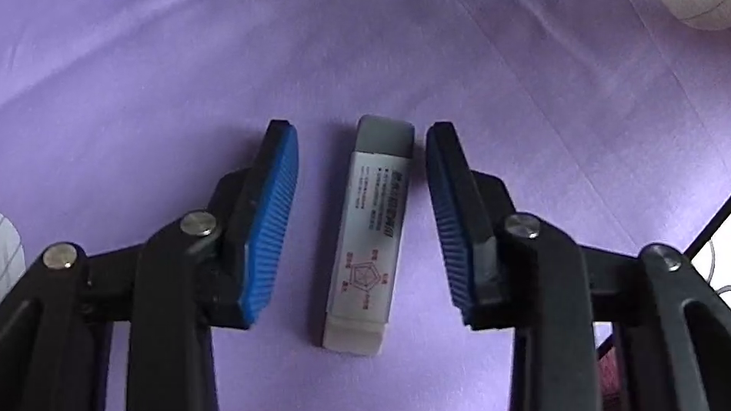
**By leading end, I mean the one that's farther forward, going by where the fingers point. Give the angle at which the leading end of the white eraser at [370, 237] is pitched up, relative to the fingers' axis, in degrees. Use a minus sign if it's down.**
46

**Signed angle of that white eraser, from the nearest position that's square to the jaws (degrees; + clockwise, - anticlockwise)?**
12

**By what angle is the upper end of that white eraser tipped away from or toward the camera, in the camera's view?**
Away by 2°

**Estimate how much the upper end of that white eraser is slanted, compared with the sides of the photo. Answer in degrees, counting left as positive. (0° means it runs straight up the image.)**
-9

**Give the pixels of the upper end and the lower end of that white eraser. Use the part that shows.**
[388, 118] and [350, 354]

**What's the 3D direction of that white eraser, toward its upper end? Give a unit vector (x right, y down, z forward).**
[0.16, -0.98, 0.10]

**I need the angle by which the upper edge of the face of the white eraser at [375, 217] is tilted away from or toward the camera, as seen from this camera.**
Away by 5°

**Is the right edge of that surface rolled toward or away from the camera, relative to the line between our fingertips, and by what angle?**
Away by 1°

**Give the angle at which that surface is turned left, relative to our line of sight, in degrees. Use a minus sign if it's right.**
-3

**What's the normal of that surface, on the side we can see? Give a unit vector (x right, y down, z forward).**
[0.03, -0.11, -0.99]

